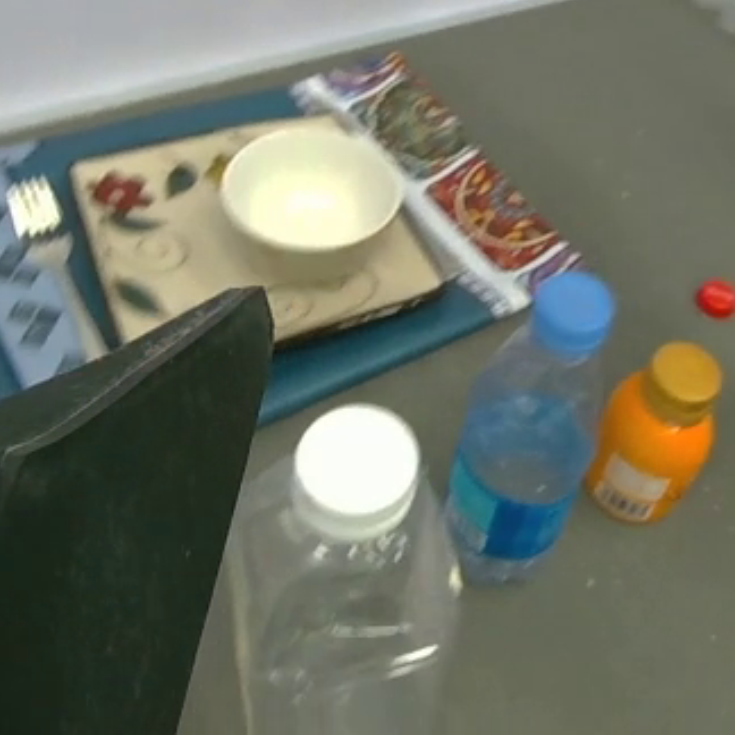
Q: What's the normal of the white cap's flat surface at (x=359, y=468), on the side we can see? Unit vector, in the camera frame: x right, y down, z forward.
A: [0.04, -0.56, -0.83]
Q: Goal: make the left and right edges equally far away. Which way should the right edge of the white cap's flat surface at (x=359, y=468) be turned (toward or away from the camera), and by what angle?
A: Turn it toward the camera by 2°
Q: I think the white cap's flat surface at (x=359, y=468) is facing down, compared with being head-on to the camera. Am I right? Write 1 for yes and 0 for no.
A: 0
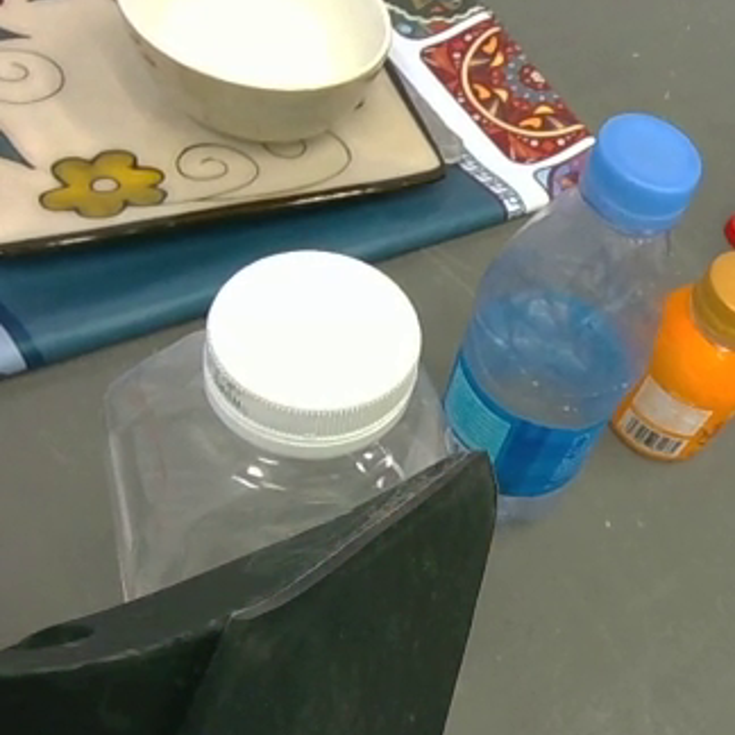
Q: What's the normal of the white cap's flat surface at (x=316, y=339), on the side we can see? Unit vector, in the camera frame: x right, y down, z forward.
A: [0.11, -0.50, -0.86]
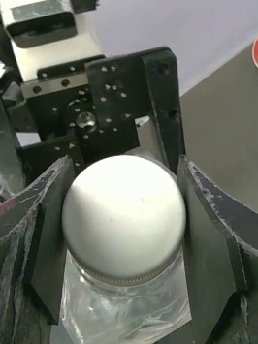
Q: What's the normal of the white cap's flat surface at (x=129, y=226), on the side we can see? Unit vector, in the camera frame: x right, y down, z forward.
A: [-0.01, -0.19, -0.98]
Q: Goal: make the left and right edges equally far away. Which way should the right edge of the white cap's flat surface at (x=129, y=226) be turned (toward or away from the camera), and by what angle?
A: 0°
